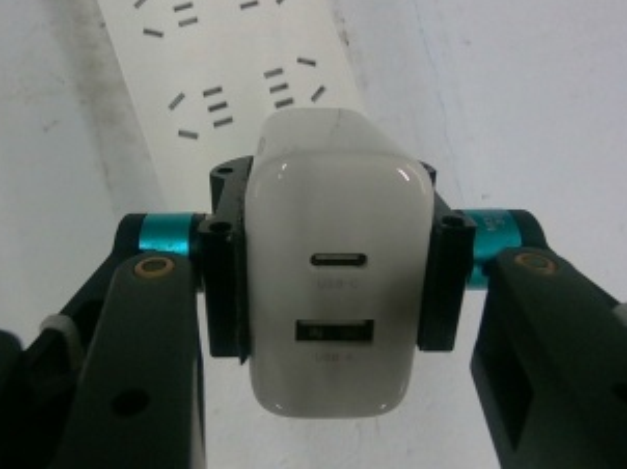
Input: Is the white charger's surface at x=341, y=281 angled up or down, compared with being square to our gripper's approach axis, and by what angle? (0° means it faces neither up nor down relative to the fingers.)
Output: Down by 2°.
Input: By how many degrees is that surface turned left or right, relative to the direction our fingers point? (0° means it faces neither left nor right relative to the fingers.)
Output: Right by 1°.
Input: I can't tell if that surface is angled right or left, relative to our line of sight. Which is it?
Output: Right.
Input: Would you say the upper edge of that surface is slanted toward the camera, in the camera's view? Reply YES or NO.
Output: YES
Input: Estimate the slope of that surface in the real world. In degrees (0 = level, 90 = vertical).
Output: 24°.
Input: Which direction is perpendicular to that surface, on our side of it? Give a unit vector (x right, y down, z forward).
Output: (0.09, 0.38, -0.92)
